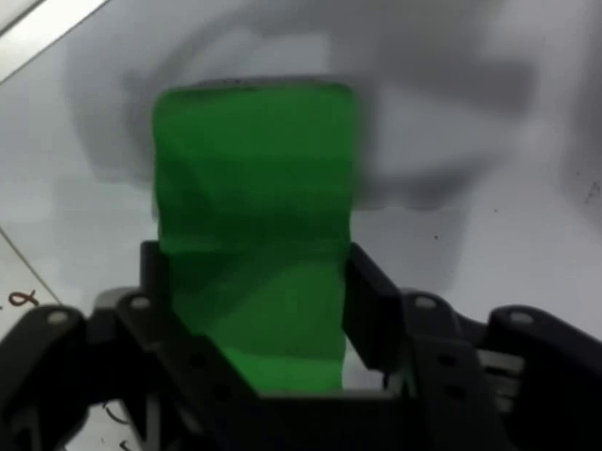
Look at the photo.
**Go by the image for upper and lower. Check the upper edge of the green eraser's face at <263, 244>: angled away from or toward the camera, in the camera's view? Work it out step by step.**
Normal (right, down, forward): [0.25, 0.29, -0.92]
Result: Toward the camera

